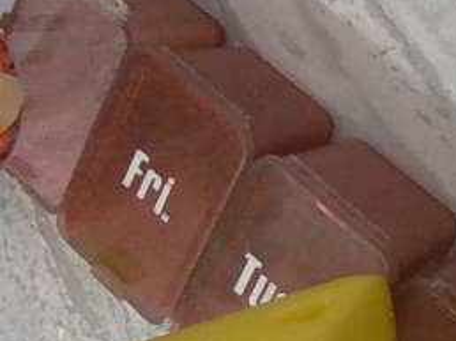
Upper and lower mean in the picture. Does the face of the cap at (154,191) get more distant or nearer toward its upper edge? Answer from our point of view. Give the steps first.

Normal (right, down, forward): [-0.69, 0.19, -0.70]
Result: nearer

